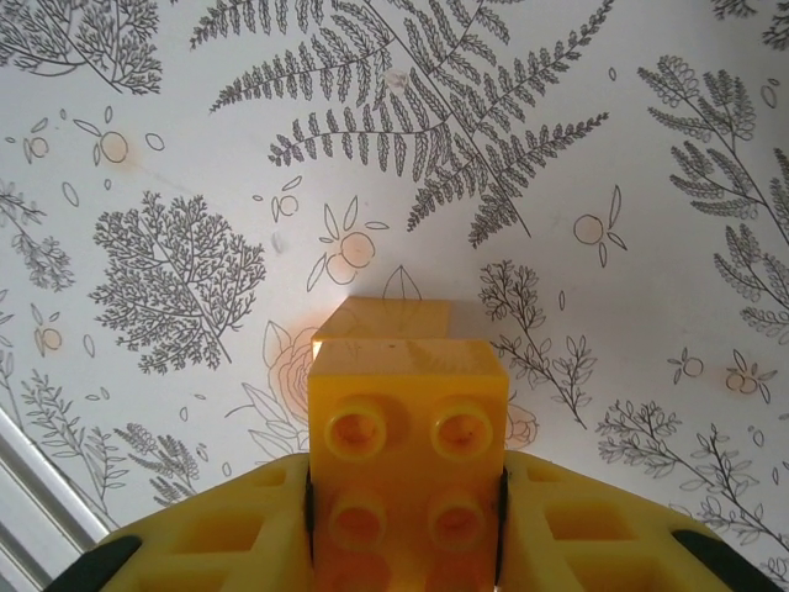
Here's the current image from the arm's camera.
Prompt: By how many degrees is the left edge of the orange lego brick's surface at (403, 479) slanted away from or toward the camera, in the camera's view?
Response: 1° toward the camera

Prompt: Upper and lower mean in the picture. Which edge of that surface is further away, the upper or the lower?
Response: The lower edge

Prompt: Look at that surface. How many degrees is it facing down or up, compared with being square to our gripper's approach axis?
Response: 16° up

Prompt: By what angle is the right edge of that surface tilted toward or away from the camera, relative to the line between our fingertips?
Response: 0°

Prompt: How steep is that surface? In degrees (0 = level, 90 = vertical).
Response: 10°

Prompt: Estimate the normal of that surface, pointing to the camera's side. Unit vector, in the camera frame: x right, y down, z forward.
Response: x=0.00, y=0.15, z=-0.99

